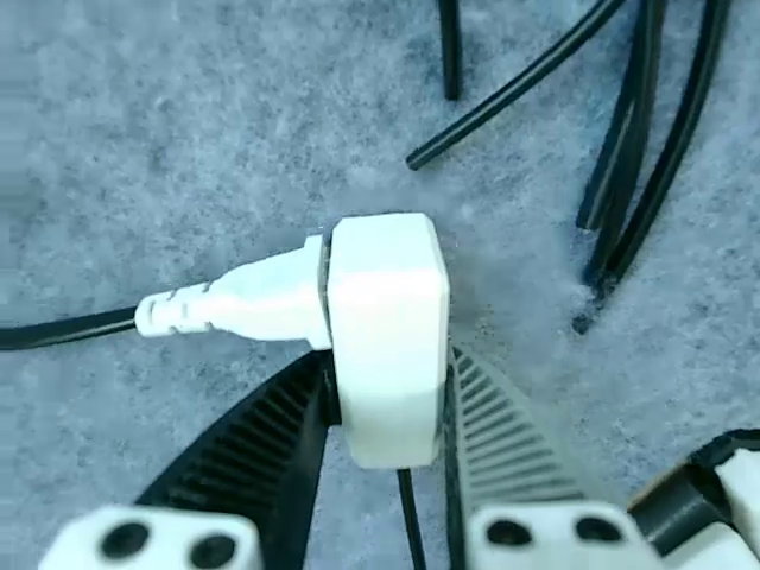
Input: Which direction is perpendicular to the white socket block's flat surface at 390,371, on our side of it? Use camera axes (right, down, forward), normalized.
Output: (-0.03, 0.55, -0.83)
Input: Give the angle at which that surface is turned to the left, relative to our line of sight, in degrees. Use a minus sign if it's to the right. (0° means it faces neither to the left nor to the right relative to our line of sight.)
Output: 1
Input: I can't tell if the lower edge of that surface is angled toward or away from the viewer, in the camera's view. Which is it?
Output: away from the viewer
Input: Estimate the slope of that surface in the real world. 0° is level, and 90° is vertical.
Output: 7°
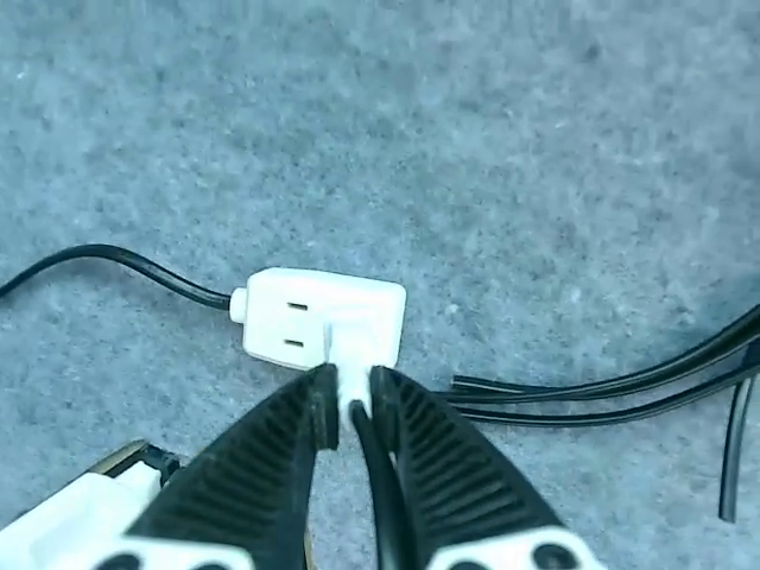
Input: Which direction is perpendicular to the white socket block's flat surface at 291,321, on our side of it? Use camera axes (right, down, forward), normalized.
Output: (-0.23, 0.10, -0.97)
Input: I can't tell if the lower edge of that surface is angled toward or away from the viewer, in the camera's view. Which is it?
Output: away from the viewer
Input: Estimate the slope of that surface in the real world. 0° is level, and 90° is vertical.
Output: 4°
